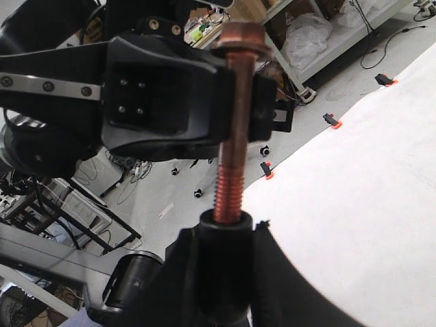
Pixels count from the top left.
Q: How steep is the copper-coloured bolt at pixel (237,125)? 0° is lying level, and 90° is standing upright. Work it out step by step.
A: Ends: lower (227,224); upper (248,22)
Axis, upper to lower (right, down, forward): x=-0.10, y=0.98, z=0.14
Up: x=-0.61, y=-0.67, z=-0.42
Result: 41 degrees
